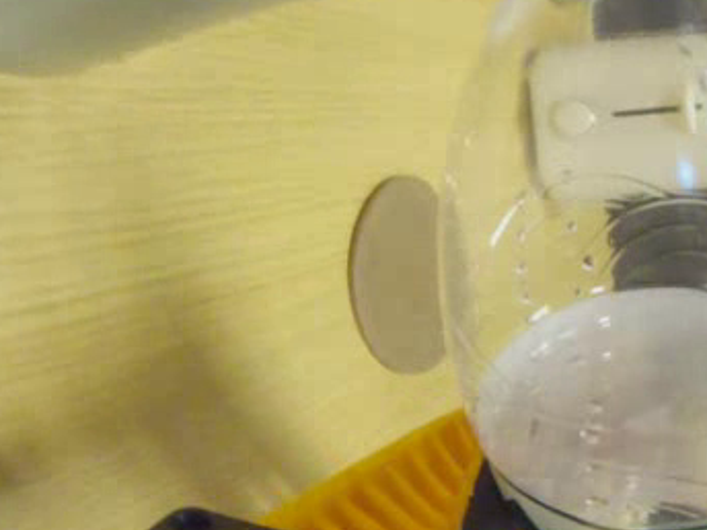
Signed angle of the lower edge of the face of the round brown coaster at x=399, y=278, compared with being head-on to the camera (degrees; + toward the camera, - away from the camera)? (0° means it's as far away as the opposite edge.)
1
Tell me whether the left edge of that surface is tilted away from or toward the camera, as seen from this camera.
toward the camera
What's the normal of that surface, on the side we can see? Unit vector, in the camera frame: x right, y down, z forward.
x=0.78, y=-0.01, z=-0.62
